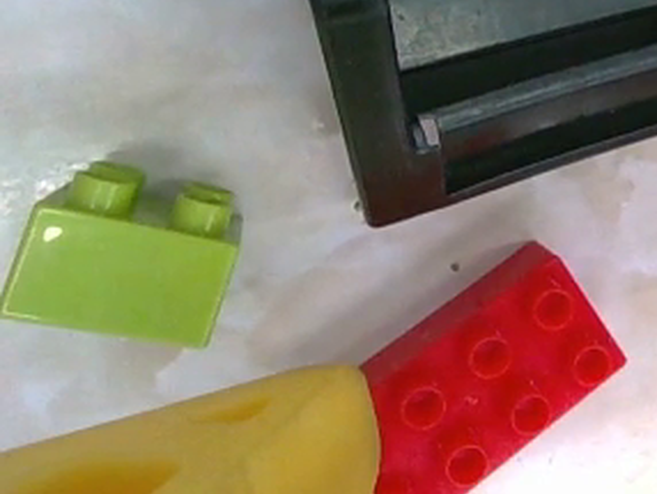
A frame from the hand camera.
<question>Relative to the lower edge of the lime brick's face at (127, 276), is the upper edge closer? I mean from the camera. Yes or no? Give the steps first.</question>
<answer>Normal (right, down, forward): [0.08, 0.21, -0.98]
Result: Yes.</answer>
